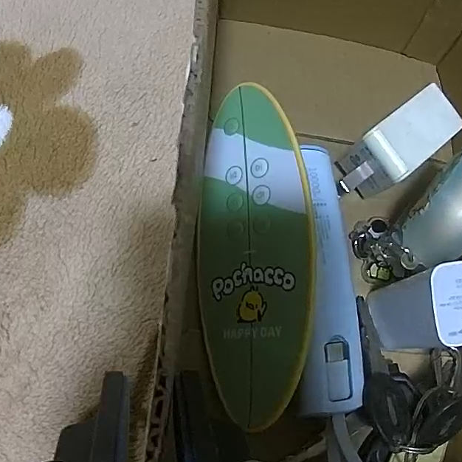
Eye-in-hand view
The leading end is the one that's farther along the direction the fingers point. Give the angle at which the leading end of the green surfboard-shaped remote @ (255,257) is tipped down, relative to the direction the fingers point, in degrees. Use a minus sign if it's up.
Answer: -63
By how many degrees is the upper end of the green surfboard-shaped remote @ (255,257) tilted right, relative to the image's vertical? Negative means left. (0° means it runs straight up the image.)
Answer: -1
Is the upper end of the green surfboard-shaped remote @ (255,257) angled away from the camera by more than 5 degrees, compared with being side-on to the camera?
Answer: Yes.
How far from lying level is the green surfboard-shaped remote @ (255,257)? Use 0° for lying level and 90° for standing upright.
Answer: 1 degree.
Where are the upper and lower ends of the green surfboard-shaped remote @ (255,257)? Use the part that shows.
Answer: (246,83) and (253,431)
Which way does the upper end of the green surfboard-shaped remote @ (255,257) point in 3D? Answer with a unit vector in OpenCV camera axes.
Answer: (-0.01, -0.96, 0.29)
